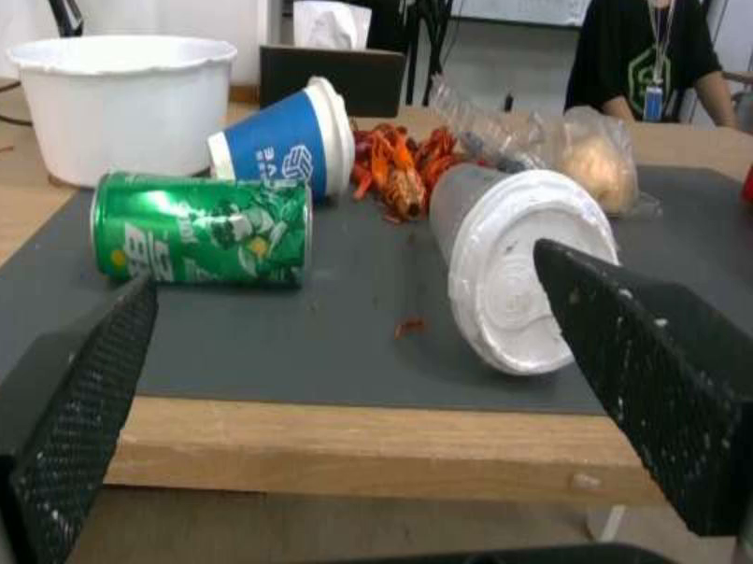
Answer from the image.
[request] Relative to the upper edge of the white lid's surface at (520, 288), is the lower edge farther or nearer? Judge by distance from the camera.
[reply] Farther
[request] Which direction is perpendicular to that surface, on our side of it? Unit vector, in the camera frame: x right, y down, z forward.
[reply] [0.06, 0.29, -0.96]
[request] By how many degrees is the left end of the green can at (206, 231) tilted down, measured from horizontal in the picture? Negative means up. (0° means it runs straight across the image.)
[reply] -2
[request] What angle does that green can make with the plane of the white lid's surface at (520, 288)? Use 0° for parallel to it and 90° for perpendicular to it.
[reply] 8 degrees
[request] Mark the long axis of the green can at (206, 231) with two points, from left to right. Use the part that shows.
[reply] (90, 227) and (311, 236)
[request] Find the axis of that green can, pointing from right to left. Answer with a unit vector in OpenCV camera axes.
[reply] [-0.98, -0.02, -0.21]
